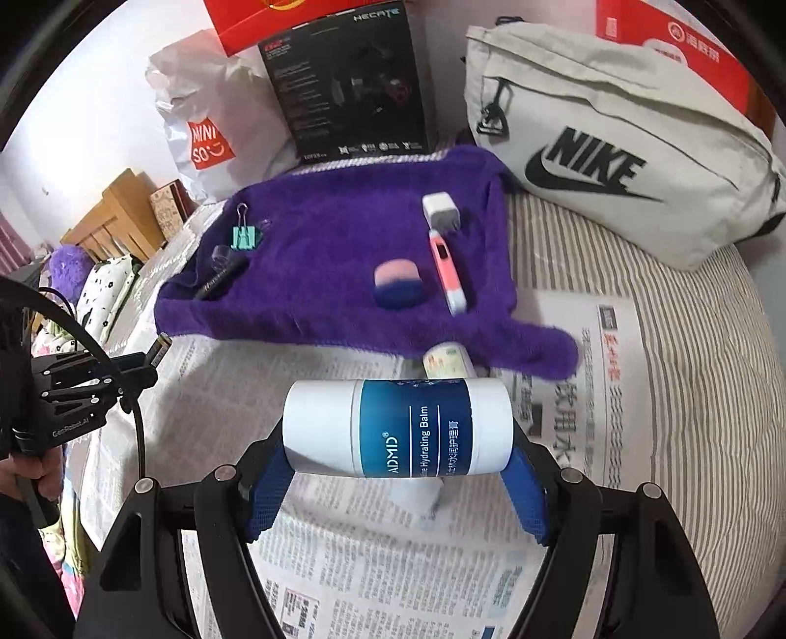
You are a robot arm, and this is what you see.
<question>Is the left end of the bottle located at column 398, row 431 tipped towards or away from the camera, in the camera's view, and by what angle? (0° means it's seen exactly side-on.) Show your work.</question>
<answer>Ends: left column 283, row 428; right column 513, row 424
Axis, right to left (right, down, forward): [-1.00, 0.02, 0.03]
Result: 1 degree away from the camera</answer>
